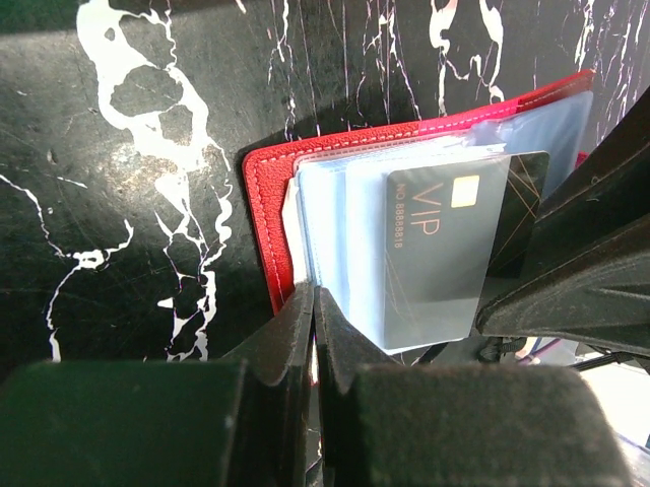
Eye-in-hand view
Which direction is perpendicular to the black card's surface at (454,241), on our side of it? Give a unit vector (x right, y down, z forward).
[0.07, 0.53, -0.84]
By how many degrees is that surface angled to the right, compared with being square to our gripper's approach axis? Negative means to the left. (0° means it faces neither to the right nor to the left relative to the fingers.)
4
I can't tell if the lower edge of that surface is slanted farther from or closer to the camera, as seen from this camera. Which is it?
Farther.
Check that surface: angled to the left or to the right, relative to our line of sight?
Right.
